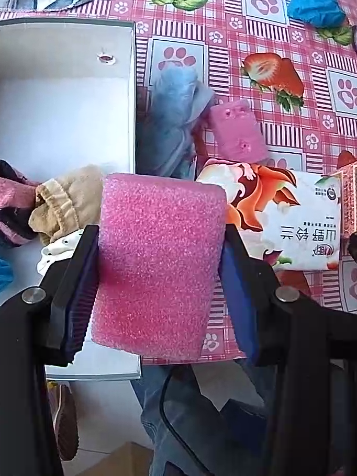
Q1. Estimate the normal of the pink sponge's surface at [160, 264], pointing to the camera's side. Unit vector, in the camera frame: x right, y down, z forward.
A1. (0.06, 0.27, -0.96)

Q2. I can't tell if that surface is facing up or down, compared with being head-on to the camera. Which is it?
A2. Down

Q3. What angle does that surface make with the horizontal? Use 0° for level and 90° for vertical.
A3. 17 deg

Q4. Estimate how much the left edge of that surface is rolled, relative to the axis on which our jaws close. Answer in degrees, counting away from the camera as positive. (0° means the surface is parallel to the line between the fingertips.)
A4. 1

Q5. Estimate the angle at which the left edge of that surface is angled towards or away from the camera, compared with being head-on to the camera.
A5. 0 deg

